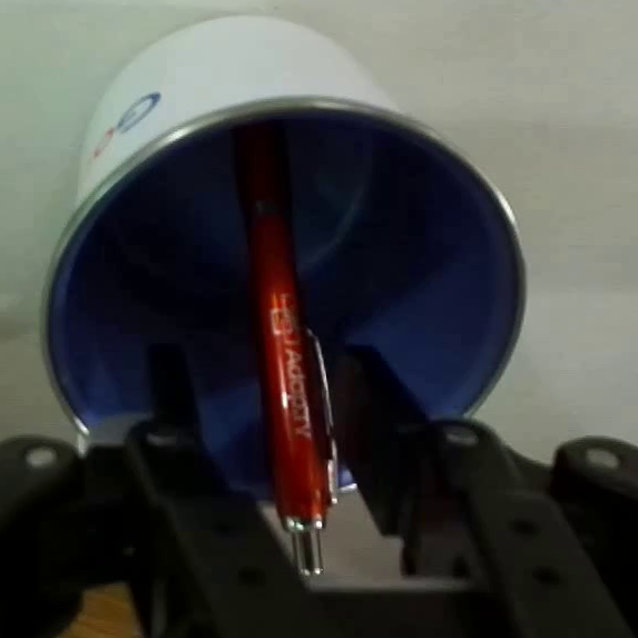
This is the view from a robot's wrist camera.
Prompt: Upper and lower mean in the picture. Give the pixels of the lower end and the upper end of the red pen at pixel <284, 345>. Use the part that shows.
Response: <313, 574> and <255, 124>

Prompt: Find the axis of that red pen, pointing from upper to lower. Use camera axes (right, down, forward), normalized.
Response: [0.13, 0.96, -0.26]

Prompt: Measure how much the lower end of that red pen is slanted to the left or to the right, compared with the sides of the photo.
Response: to the right by 7 degrees

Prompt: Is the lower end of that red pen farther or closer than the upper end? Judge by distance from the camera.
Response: closer

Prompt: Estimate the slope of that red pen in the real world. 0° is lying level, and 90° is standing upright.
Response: 49 degrees

